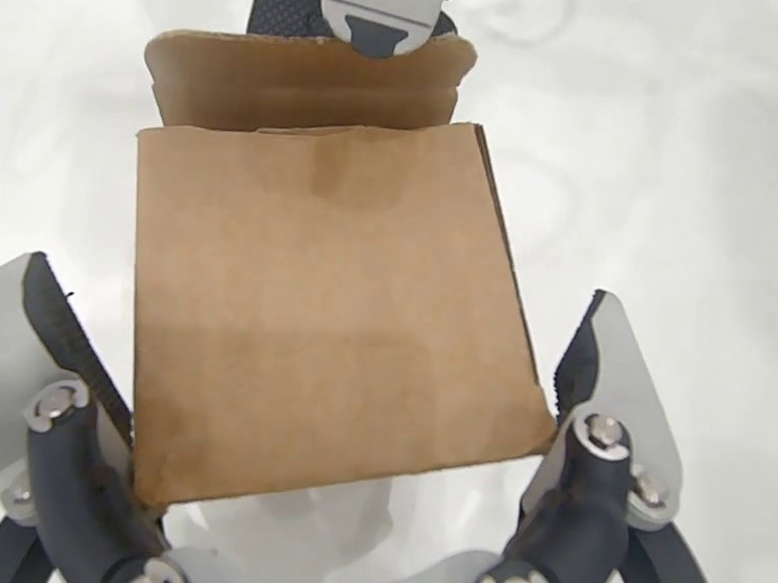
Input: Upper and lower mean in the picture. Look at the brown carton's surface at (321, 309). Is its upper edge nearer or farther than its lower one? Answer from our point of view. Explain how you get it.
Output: Normal (right, down, forward): x=0.20, y=-0.33, z=-0.92
Result: farther
